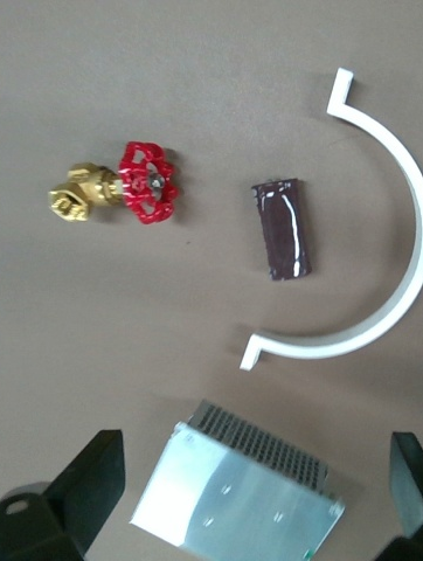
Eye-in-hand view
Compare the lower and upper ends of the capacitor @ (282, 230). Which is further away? Lower
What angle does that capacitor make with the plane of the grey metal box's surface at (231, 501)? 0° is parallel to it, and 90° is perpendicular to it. 2°
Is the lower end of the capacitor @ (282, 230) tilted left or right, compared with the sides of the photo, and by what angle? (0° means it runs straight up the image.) Right by 10°
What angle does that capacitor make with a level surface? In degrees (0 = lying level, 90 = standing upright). 2°
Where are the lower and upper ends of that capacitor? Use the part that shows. (291, 279) and (274, 180)
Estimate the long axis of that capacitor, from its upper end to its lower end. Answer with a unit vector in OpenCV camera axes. (0.20, 0.95, 0.22)
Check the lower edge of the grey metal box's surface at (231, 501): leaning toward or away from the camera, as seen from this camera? Away
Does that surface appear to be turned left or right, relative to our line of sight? Left
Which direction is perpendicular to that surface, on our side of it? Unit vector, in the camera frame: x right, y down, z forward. (-0.29, 0.23, -0.93)
